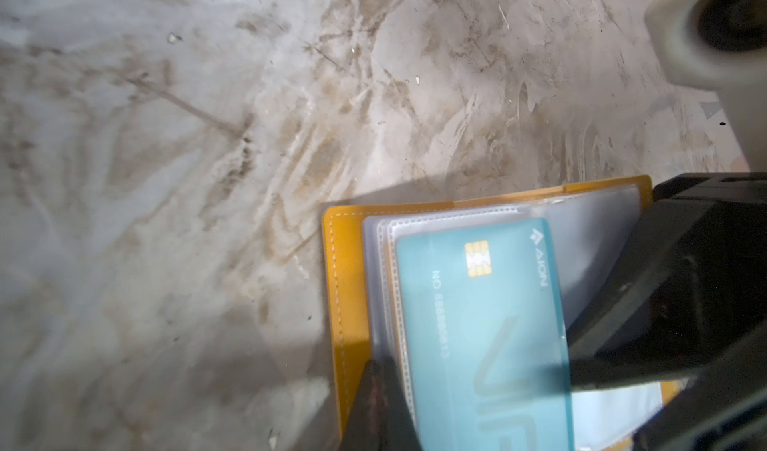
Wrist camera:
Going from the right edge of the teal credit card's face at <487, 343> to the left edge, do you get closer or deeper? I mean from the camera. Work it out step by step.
Normal (right, down, forward): [0.15, -0.03, -0.99]
Result: closer
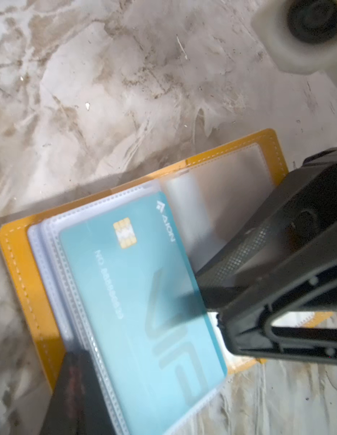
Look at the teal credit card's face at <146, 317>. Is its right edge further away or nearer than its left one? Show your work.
Normal (right, down, forward): [0.65, -0.17, -0.74]
Result: further away
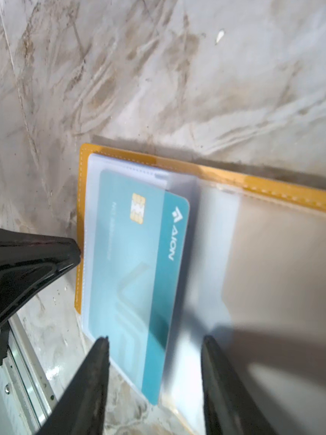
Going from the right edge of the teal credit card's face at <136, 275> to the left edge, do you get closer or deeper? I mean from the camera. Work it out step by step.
Normal (right, down, forward): [-0.67, 0.11, -0.74]
Result: deeper
